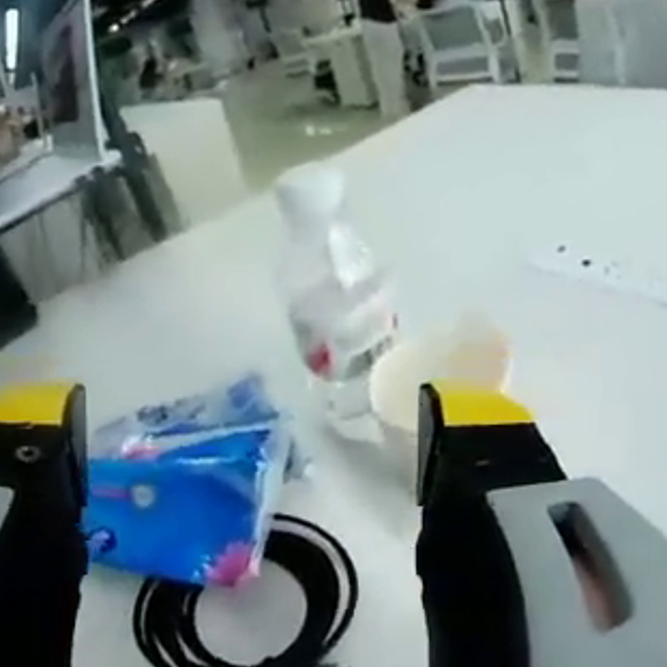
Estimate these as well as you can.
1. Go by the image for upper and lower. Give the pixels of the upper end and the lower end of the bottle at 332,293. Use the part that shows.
305,166 and 356,419
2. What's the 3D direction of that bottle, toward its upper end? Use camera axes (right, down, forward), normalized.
[-0.18, -0.87, -0.45]
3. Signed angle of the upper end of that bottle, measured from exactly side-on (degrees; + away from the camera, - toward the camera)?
-24
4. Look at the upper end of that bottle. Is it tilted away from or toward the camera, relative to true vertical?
away
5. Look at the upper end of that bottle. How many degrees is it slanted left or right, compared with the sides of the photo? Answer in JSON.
{"direction": "left", "degrees": 11}
